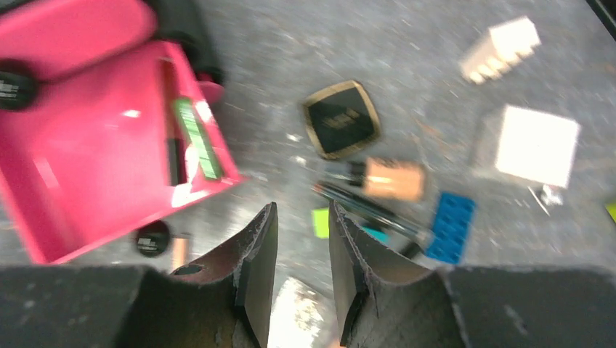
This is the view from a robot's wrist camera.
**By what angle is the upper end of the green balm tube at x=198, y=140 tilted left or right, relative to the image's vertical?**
27 degrees left

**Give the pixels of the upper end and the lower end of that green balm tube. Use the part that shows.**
x=178, y=98 and x=218, y=179

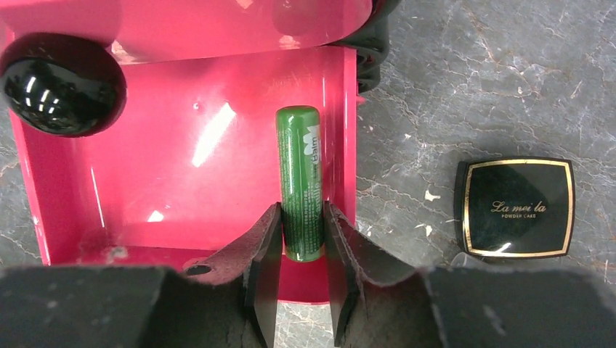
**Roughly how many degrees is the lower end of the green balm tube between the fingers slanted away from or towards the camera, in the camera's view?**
18 degrees away from the camera

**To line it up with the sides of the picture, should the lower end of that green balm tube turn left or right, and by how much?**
turn it 2 degrees left

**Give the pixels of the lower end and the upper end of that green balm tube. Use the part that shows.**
x=304, y=261 and x=298, y=105

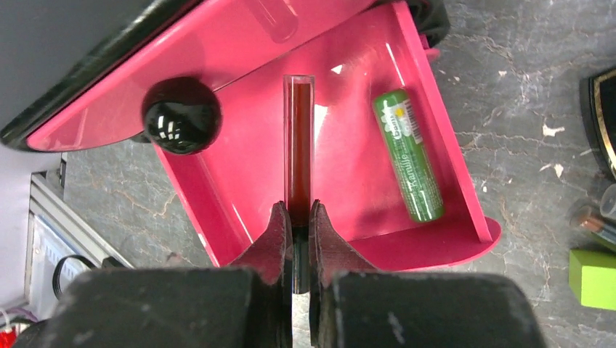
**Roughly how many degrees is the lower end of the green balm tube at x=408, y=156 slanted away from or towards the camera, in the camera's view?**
15 degrees away from the camera

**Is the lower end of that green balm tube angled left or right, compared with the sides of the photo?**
right

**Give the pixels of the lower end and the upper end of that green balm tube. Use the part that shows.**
x=428, y=221 and x=388, y=93

